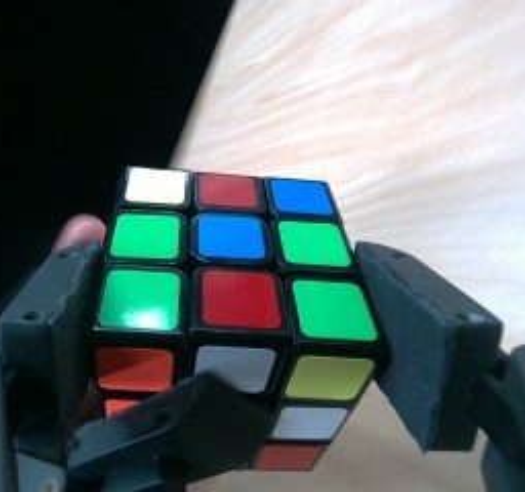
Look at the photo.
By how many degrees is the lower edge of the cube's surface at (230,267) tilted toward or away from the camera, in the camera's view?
45 degrees toward.
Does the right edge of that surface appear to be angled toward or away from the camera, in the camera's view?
Away.
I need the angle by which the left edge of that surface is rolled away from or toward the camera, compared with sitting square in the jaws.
3 degrees toward.
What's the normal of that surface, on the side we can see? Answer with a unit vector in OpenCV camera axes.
x=0.17, y=-0.73, z=-0.66
